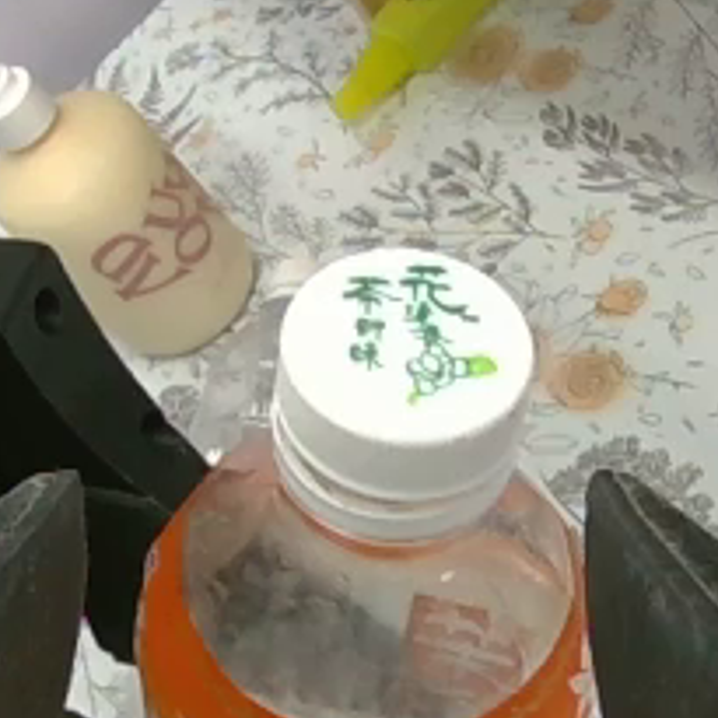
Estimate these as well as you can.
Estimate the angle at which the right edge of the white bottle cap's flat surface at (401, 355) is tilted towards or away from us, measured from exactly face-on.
6° away from us
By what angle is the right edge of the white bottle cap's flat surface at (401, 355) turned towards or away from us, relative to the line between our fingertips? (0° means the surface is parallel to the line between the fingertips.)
3° away from us
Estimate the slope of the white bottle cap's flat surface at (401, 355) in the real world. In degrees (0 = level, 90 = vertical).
29°
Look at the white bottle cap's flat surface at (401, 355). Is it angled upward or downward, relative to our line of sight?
upward
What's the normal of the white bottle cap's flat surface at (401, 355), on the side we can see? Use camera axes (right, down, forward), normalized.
(0.06, -0.56, -0.83)
